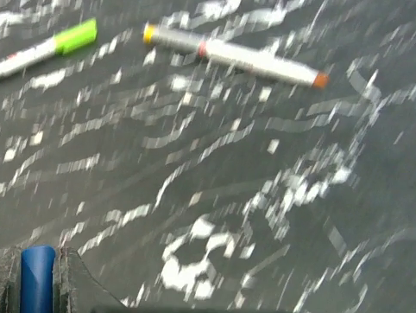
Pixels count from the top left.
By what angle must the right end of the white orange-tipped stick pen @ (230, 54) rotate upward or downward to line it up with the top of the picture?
Turn it up by 16 deg

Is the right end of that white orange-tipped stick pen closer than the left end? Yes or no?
Yes

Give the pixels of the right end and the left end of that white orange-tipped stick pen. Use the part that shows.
(327, 82) and (144, 29)

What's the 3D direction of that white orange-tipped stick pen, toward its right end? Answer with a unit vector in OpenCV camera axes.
(0.87, 0.42, -0.26)

